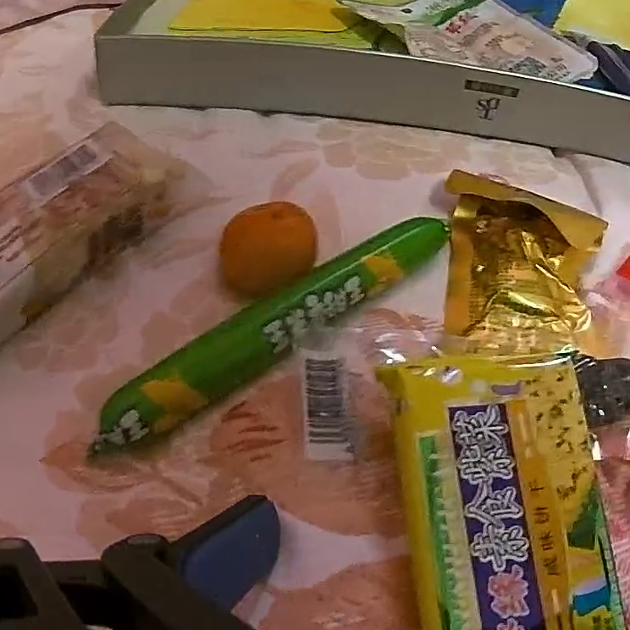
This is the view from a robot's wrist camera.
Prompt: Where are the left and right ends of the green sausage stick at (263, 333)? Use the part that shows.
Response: (88, 451) and (446, 223)

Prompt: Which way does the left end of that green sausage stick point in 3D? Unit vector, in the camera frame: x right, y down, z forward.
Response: [-0.76, 0.47, -0.45]

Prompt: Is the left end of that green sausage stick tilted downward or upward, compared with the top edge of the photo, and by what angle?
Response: 33° down

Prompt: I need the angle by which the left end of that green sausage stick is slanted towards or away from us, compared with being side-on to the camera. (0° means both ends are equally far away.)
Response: 24° towards

